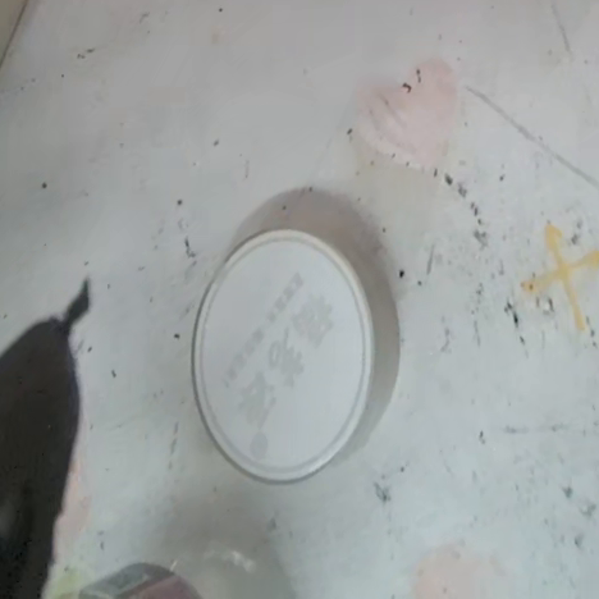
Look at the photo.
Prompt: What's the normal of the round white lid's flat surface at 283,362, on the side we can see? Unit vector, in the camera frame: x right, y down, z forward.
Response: x=-0.54, y=0.08, z=-0.84

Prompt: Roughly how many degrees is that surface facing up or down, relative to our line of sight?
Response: down by 8°

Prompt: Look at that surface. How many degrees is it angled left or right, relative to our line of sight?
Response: left by 34°

